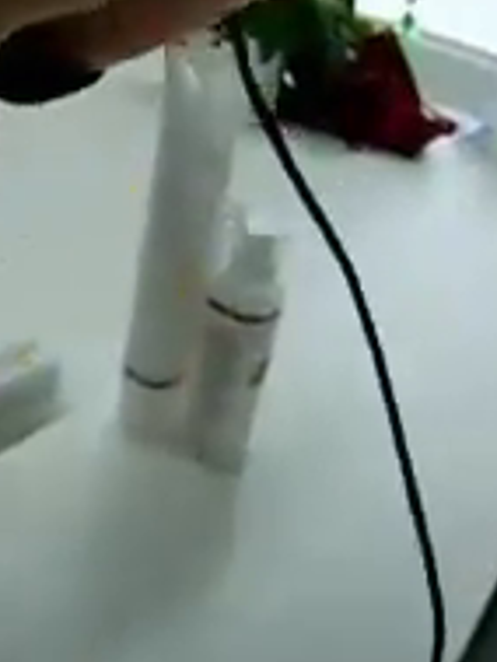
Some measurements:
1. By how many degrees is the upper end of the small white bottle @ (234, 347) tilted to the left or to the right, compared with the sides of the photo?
Right by 11°.
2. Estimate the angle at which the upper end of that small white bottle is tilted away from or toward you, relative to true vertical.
Away by 2°.
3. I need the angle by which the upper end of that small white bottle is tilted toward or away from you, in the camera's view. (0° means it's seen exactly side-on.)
Toward by 27°.
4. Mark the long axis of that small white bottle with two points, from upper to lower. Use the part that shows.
(256, 226) and (210, 467)
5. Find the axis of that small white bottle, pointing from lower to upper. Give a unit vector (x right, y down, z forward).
x=0.18, y=-0.89, z=-0.43
